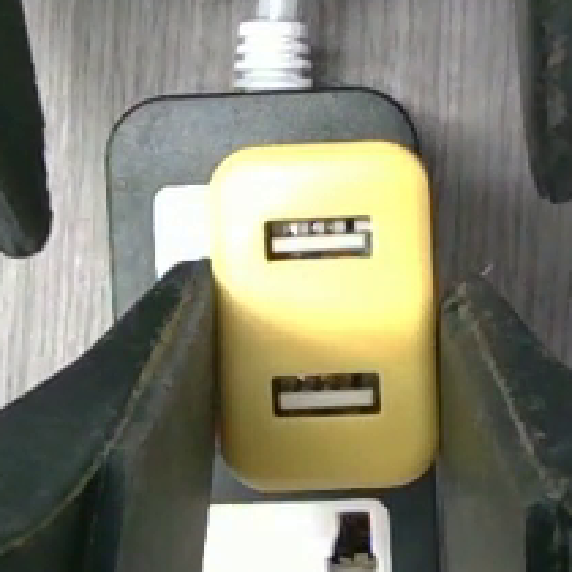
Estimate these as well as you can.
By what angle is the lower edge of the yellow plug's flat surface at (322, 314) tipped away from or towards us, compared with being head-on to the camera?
5 deg away
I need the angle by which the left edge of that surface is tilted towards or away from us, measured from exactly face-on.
4 deg away
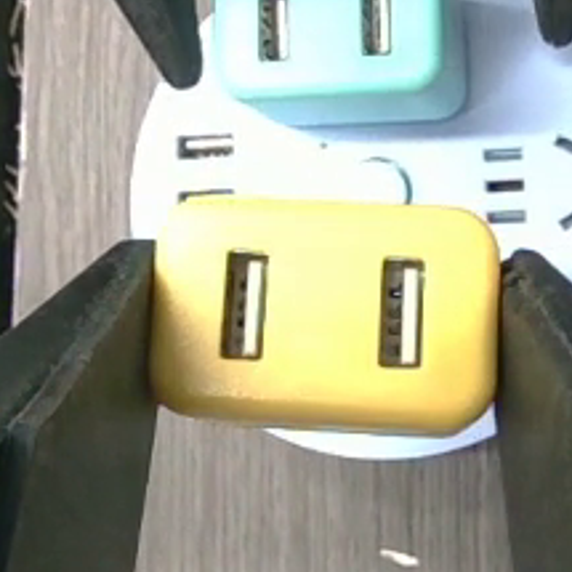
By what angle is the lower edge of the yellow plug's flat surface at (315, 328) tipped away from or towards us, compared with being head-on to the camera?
0 deg
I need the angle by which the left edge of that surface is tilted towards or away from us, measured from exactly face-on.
4 deg away
